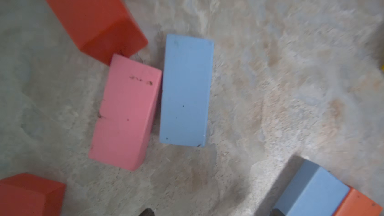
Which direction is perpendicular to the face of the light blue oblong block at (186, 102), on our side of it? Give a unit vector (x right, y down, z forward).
[-0.08, -0.01, -1.00]
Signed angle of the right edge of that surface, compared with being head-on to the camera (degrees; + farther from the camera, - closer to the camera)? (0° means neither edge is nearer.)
-7
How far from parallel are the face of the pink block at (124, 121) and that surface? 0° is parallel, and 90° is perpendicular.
1 degree
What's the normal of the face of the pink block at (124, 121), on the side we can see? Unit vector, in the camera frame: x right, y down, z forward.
[-0.06, -0.01, -1.00]
